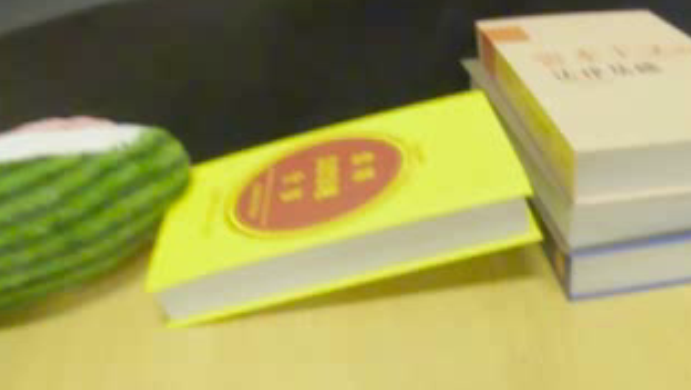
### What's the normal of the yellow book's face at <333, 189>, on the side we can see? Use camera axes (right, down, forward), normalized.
[-0.29, -0.80, -0.52]

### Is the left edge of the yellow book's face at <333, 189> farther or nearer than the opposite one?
farther

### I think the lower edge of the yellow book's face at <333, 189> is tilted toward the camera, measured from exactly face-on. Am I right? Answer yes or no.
yes

